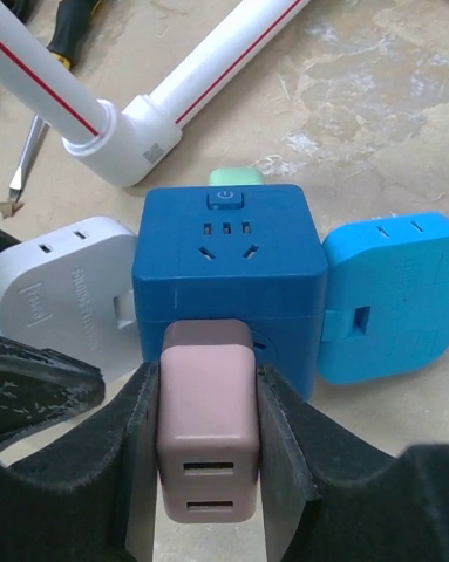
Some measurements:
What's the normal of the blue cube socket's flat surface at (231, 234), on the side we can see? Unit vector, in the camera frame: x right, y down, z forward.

[-0.03, -0.77, -0.64]

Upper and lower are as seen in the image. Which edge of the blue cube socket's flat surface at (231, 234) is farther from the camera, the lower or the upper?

Upper.

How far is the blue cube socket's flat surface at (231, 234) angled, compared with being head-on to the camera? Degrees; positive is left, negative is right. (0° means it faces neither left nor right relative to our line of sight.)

2

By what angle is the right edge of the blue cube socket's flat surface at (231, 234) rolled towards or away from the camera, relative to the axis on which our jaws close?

2° towards.

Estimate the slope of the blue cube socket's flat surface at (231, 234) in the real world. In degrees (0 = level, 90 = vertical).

36°.

